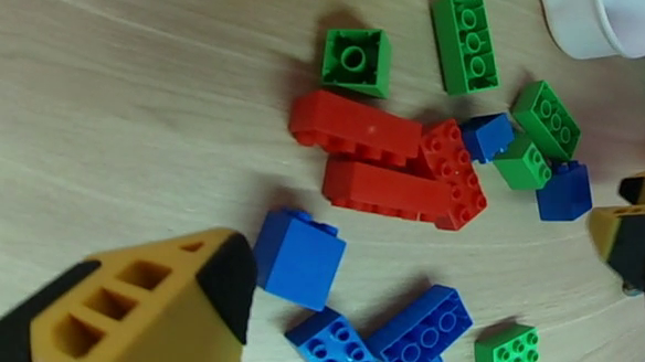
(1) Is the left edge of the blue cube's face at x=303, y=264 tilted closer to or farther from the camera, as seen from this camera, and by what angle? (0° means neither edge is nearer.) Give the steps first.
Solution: Normal (right, down, forward): x=0.44, y=0.04, z=-0.90
Result: 24 deg closer.
